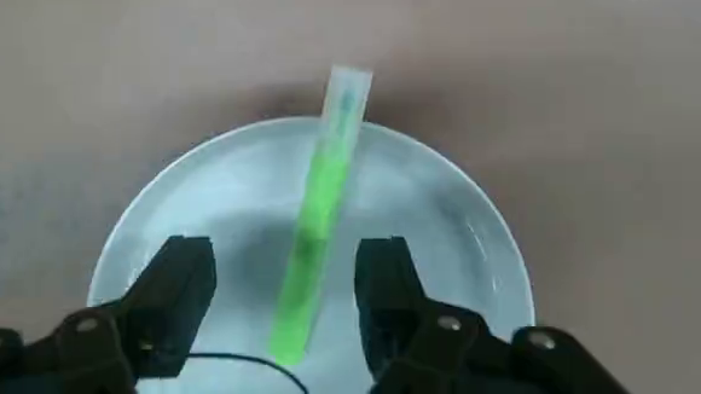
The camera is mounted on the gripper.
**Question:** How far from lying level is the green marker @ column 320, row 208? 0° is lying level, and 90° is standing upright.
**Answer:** 6°

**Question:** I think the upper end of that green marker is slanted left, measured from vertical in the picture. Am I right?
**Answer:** no

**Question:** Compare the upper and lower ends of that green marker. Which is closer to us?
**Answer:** upper

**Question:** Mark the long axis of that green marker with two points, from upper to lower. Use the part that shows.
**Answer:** column 354, row 69 and column 283, row 364

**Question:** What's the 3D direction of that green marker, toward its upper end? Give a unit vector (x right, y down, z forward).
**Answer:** x=0.24, y=-0.92, z=-0.31

